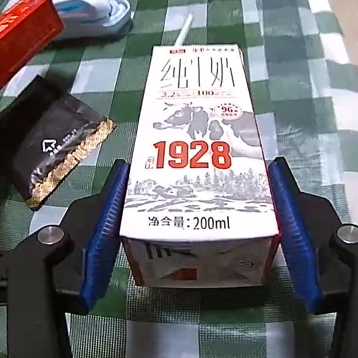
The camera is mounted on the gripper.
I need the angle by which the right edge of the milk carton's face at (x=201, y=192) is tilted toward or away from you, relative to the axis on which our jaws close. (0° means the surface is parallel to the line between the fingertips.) 0 degrees
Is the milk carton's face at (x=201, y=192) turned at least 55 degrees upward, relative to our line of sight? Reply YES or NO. NO
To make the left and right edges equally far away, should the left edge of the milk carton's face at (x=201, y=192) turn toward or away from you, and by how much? 0 degrees
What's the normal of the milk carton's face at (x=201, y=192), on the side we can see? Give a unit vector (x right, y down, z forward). [-0.04, -0.62, -0.78]
